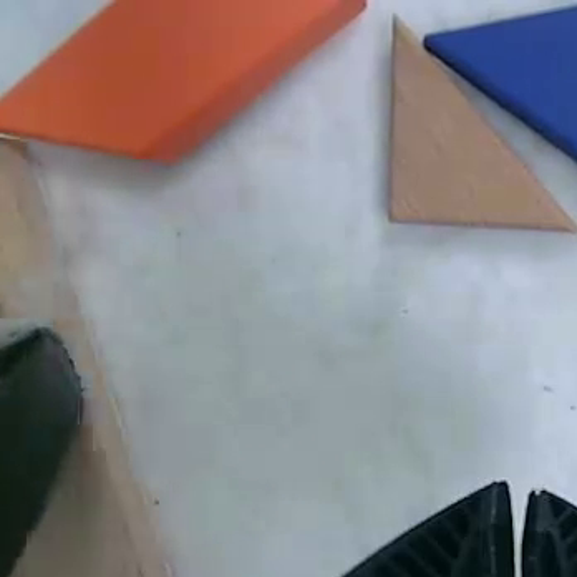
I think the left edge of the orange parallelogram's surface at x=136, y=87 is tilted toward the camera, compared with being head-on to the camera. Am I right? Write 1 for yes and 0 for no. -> 0
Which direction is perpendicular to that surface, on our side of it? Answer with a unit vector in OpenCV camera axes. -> (-0.37, 0.09, -0.92)
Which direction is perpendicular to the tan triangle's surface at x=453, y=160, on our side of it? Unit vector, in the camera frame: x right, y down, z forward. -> (-0.37, 0.09, -0.92)
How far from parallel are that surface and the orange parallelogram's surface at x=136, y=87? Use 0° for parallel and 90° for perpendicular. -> 0 deg
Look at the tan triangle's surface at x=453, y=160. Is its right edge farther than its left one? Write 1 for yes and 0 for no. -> 0
